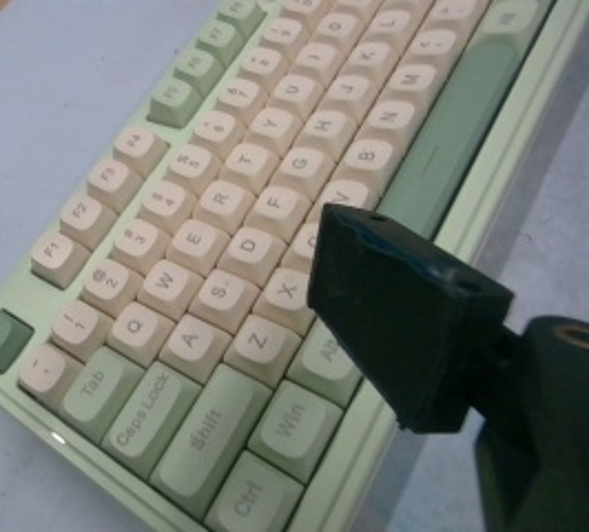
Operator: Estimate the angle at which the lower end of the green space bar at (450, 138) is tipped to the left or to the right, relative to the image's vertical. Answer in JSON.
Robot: {"direction": "left", "degrees": 28}
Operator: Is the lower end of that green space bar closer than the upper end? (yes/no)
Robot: yes
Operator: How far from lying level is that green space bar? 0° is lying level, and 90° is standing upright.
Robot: 0°
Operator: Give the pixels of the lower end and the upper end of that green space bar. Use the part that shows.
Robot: (403, 228) and (506, 32)
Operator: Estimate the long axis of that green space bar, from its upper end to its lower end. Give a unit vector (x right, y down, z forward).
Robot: x=-0.44, y=0.79, z=-0.43
